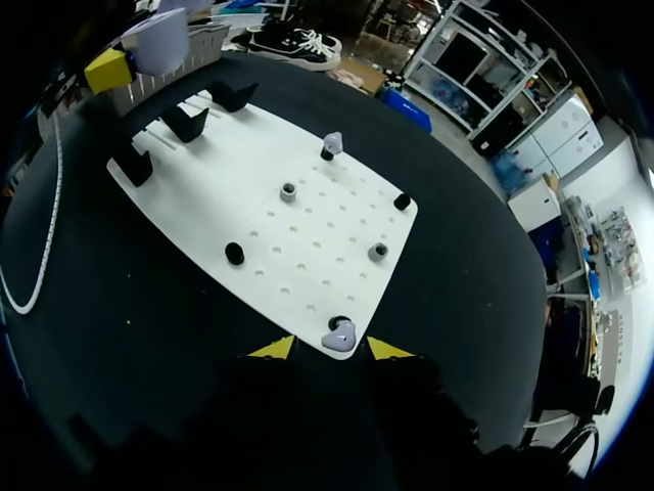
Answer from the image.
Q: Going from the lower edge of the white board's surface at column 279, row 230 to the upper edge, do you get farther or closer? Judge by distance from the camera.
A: farther
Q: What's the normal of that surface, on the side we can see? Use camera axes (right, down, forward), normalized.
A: [0.27, -0.37, -0.89]
